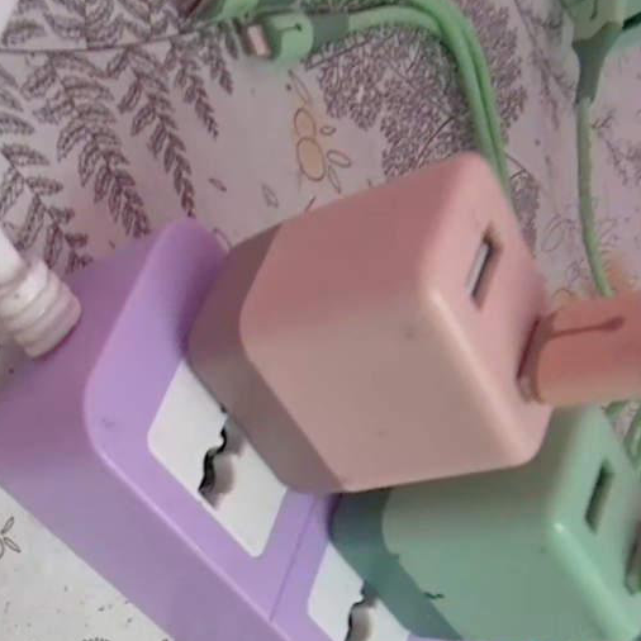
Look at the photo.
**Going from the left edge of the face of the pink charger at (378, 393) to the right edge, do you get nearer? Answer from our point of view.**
Yes.

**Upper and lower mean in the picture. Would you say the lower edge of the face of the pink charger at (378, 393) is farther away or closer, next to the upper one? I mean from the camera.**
Farther away.

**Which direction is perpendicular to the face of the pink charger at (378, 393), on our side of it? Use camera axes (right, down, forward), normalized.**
(-0.28, 0.69, -0.67)

